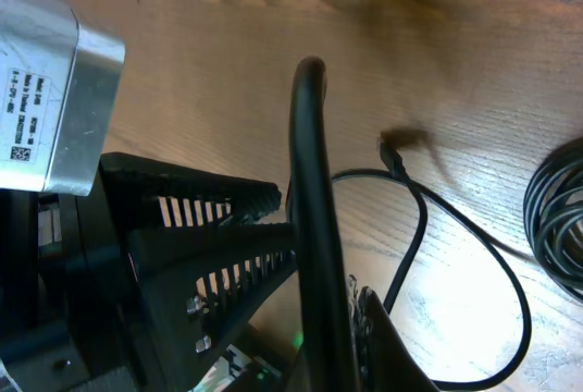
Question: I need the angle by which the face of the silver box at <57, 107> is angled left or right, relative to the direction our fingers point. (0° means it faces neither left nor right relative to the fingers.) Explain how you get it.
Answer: Normal (right, down, forward): x=0.44, y=0.42, z=-0.79
Fingers: x=0.14, y=-0.42, z=0.90
Result: 34 degrees right.

